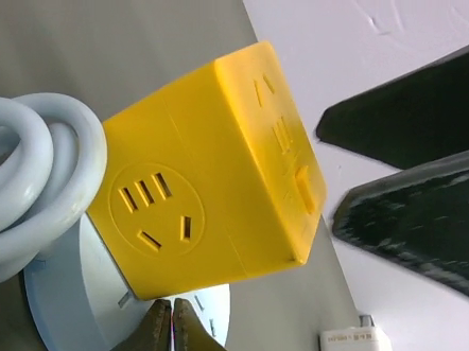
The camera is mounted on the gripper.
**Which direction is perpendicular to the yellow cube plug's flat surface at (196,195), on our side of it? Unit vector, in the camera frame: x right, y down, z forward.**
(-0.28, 0.32, -0.90)

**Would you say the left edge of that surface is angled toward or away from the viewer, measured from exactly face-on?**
Away from the viewer.

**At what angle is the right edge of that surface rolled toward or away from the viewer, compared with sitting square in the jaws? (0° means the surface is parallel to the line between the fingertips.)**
Toward the viewer by 23 deg.

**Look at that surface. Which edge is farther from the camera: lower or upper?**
The lower edge.

